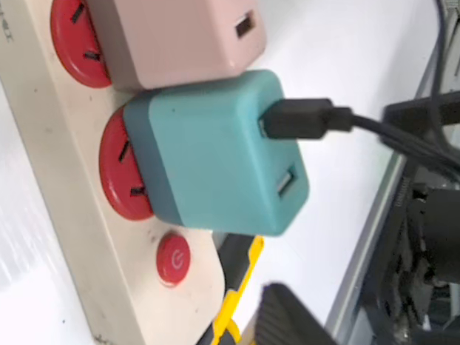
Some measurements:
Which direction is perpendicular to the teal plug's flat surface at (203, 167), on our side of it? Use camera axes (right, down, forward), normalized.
x=-0.43, y=0.47, z=-0.77
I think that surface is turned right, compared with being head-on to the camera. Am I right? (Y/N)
N
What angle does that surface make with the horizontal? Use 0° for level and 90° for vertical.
85°.
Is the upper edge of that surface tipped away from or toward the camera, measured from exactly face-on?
Toward.
